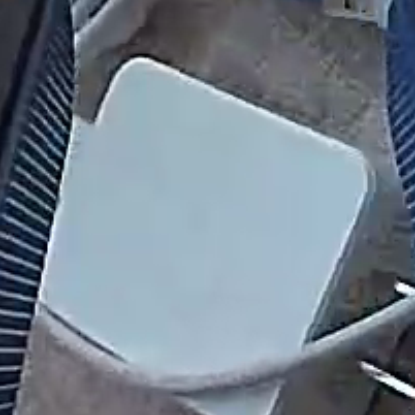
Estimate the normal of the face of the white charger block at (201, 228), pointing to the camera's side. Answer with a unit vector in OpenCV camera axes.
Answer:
x=-0.62, y=-0.16, z=-0.76
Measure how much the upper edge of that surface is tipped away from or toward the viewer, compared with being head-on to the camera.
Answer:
11 degrees away
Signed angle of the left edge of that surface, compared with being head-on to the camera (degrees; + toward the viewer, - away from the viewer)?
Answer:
-39
